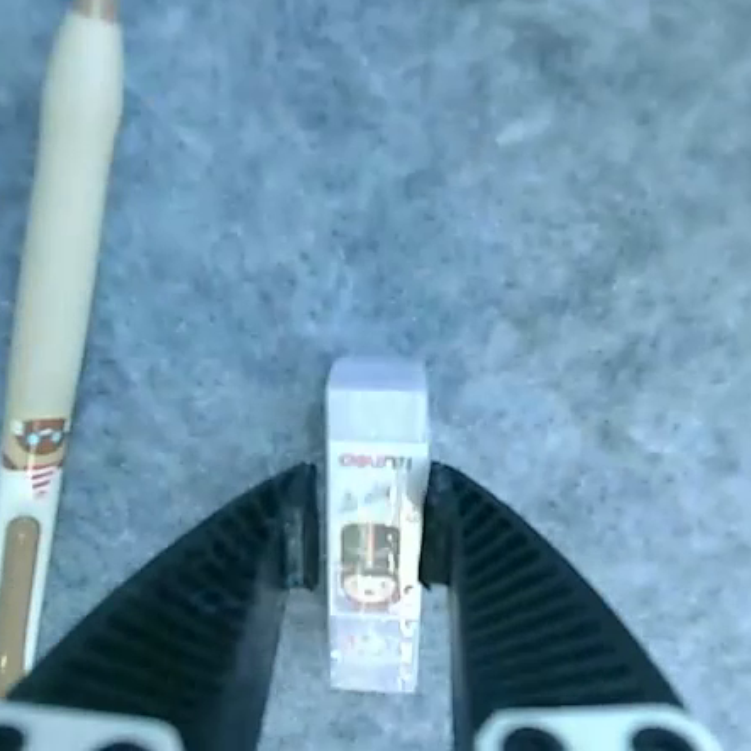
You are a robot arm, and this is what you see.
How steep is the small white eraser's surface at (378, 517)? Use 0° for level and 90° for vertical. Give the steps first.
Normal (right, down, forward): (0.04, 0.35, -0.94)
Up: (-0.02, 0.37, -0.93)
Result: 4 deg
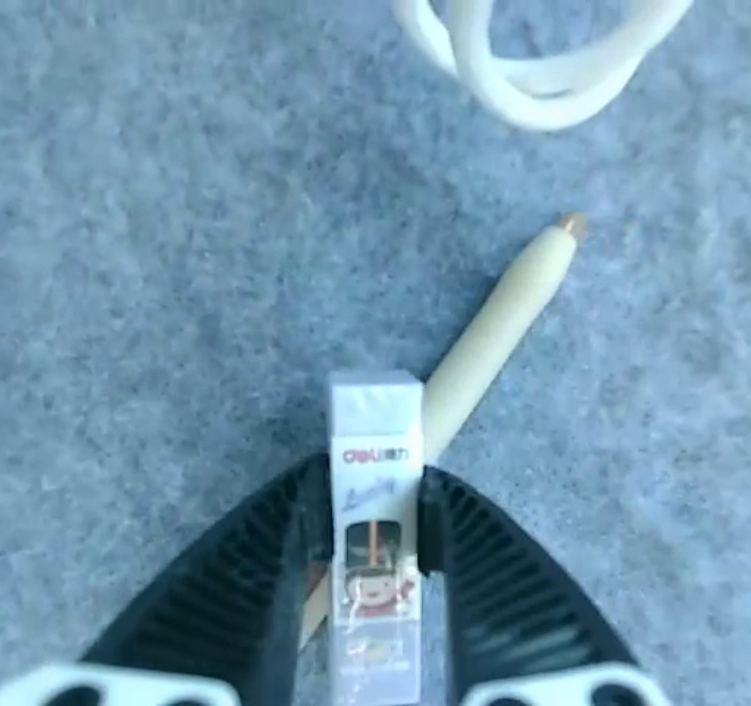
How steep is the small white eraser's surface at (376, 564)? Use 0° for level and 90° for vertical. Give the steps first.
Normal (right, down, forward): (0.08, 0.15, -0.98)
Up: (-0.04, -0.04, -1.00)
Result: 13 deg
